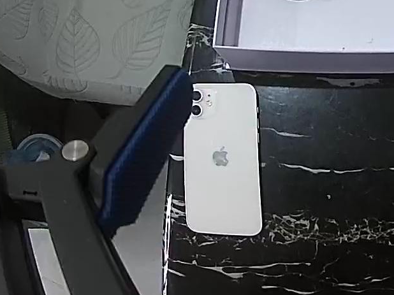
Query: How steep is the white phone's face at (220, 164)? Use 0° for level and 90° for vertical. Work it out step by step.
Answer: Normal (right, down, forward): [-0.37, -0.04, -0.93]
Up: [-0.37, -0.06, -0.93]
Result: 1 degree
